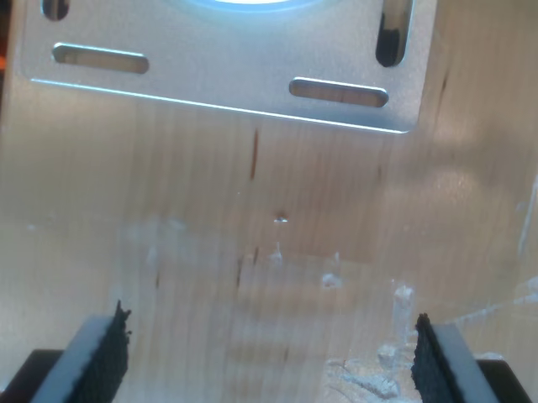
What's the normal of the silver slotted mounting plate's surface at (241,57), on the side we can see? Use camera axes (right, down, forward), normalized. [-0.08, 0.14, -0.99]
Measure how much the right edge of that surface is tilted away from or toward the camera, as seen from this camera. toward by 8°
